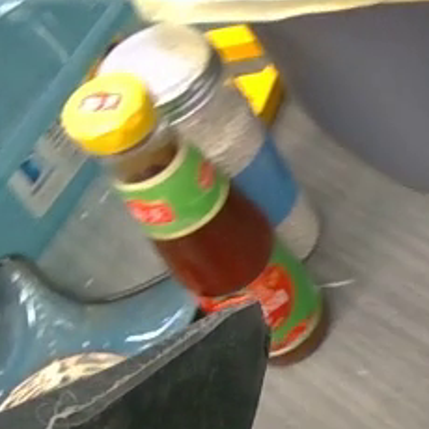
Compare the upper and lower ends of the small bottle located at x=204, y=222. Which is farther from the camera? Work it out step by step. Ends: upper x=75, y=91; lower x=322, y=341
Axis, lower to upper (right, down, forward): x=-0.51, y=-0.56, z=-0.65
Result: Lower.
